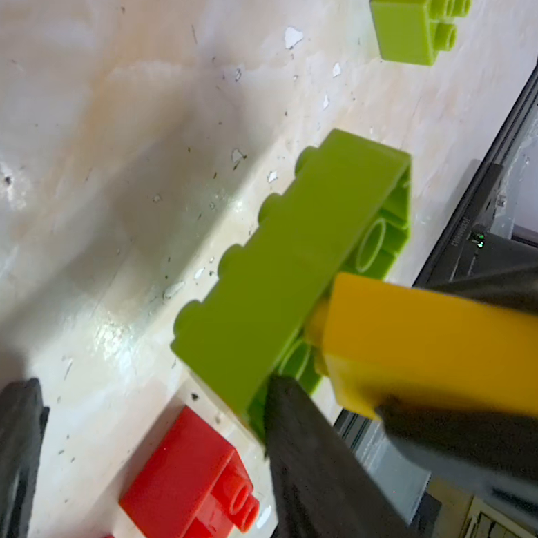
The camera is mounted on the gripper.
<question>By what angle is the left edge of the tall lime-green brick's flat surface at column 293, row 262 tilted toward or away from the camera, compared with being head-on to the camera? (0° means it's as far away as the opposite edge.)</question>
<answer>away by 4°</answer>
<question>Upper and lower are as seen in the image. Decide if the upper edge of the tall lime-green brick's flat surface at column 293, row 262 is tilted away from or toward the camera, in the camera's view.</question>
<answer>away</answer>
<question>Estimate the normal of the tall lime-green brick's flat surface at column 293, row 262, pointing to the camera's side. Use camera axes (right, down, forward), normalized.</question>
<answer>[-0.10, -0.43, -0.90]</answer>
